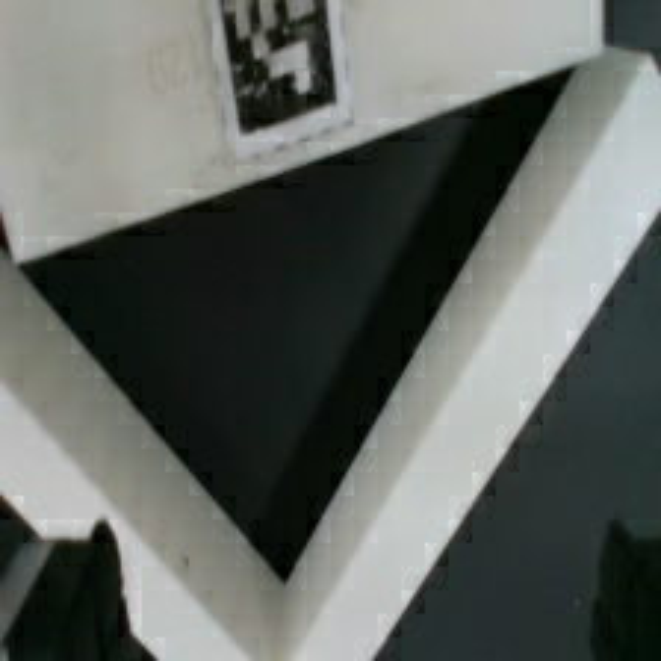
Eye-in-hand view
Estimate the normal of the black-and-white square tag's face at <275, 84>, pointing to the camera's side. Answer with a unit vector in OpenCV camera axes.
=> (-0.02, 0.36, -0.93)
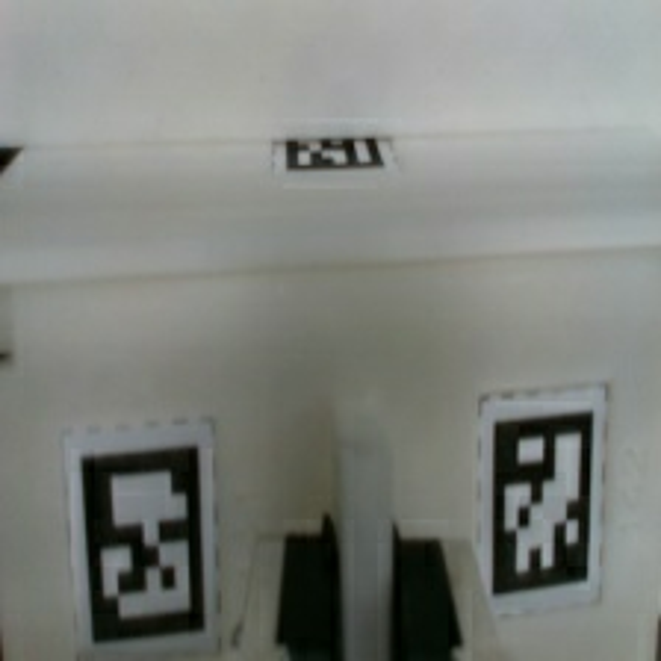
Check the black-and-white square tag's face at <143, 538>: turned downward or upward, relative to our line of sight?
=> down
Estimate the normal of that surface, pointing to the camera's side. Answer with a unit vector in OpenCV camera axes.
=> (0.12, 0.44, -0.89)
